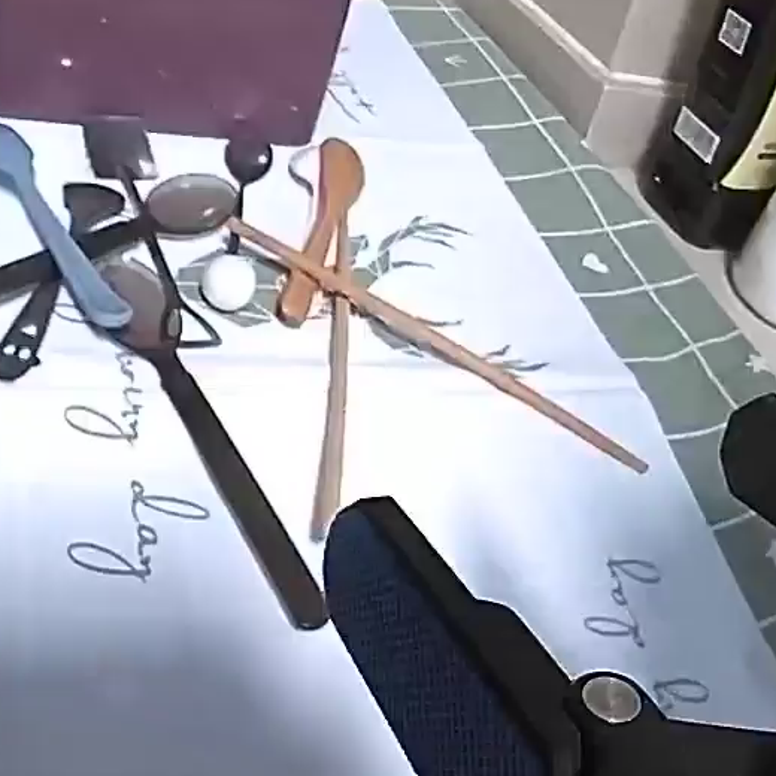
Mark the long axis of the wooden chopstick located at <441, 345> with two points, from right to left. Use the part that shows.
<648, 470> and <227, 225>
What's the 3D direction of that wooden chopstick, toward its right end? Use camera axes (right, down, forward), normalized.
x=0.87, y=0.50, z=0.02
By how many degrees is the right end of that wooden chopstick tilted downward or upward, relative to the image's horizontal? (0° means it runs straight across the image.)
Downward by 30°.
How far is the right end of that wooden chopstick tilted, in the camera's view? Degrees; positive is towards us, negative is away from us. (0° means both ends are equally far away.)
-3
